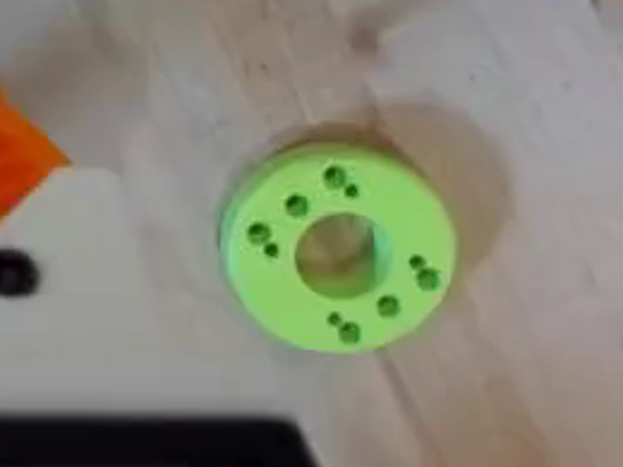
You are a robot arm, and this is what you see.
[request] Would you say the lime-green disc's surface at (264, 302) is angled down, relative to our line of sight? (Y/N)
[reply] Y
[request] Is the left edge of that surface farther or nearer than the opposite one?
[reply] Nearer
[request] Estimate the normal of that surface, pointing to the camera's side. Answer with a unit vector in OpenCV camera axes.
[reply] (0.30, 0.34, -0.89)
